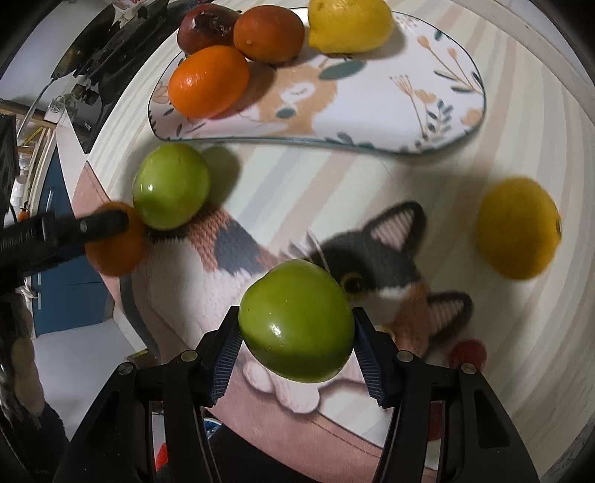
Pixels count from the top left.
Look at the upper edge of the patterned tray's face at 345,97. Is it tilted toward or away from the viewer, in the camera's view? away
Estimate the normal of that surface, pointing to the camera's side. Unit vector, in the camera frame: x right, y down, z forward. (-0.25, -0.09, -0.96)
